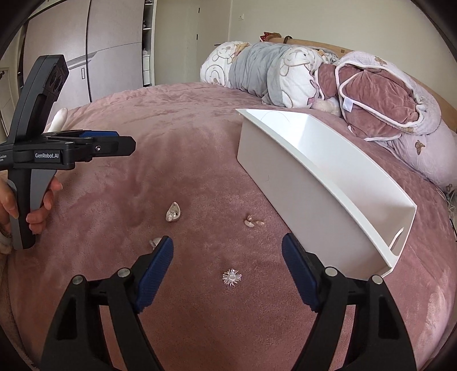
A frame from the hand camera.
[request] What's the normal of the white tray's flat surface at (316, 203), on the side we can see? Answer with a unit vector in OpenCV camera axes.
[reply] [-0.92, 0.25, -0.30]
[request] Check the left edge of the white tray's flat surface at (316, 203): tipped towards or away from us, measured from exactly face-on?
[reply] away
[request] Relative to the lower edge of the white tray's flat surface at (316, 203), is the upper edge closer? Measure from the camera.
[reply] yes
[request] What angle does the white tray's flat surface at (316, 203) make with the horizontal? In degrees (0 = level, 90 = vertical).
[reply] 84 deg
